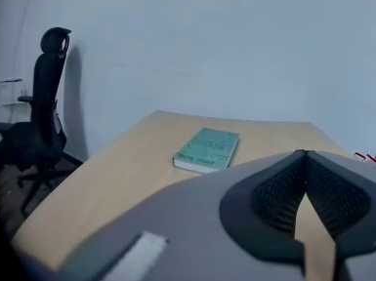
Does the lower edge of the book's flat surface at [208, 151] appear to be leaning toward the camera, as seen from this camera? Yep.
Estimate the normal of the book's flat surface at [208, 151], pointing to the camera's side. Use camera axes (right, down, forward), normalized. (-0.04, -0.87, -0.49)
